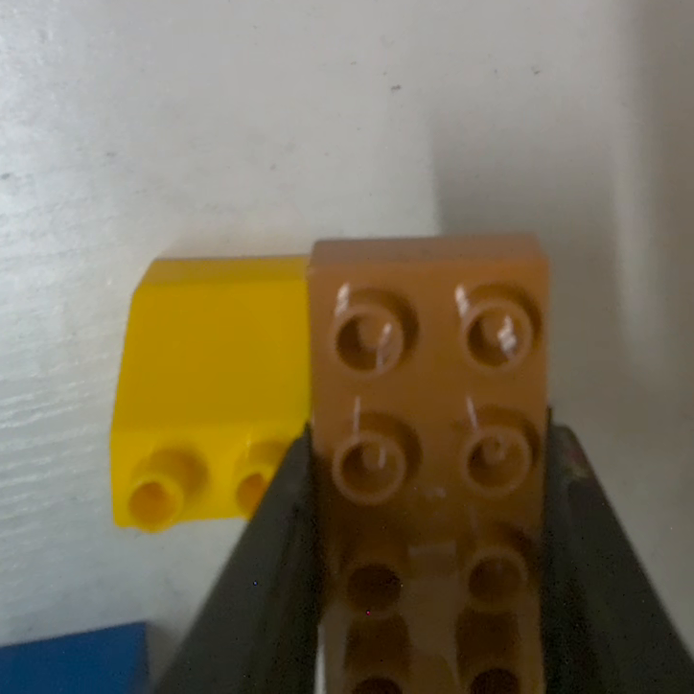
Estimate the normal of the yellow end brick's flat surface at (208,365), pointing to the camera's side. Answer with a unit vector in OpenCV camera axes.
[0.04, -0.46, -0.89]

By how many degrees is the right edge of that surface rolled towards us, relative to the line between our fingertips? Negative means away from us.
-7

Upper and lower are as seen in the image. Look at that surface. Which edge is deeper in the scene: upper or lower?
upper

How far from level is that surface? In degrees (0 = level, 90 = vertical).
56 deg

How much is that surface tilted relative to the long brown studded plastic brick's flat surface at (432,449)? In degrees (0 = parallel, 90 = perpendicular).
52 deg

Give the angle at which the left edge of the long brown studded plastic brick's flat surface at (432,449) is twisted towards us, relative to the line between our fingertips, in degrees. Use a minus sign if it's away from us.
-1

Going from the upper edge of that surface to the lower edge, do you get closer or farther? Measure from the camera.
farther

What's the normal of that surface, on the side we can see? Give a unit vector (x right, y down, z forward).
[-0.12, 0.40, -0.91]

